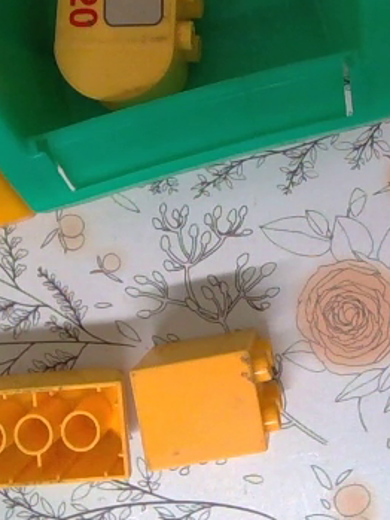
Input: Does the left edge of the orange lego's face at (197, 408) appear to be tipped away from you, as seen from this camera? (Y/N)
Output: Y
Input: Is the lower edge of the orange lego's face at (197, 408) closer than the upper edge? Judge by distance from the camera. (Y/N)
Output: N
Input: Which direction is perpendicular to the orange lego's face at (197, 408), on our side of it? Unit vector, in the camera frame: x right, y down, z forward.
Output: (-0.17, 0.11, -0.98)
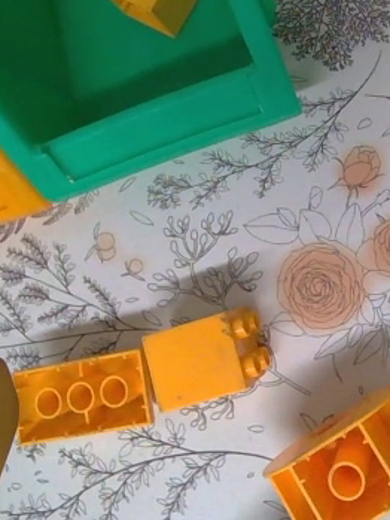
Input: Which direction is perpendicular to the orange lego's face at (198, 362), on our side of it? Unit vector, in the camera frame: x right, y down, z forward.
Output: (-0.35, 0.02, -0.94)
